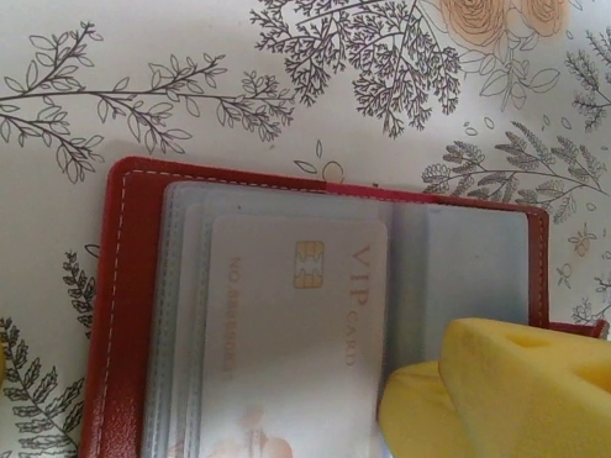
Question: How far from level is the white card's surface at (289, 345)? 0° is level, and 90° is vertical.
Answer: 3°

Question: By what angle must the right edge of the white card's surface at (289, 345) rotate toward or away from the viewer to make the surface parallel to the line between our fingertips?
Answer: turn it toward the viewer by 29°

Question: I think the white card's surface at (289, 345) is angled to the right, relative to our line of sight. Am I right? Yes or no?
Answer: yes

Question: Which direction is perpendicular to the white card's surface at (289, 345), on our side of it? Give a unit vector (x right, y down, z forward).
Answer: [0.60, 0.03, -0.80]

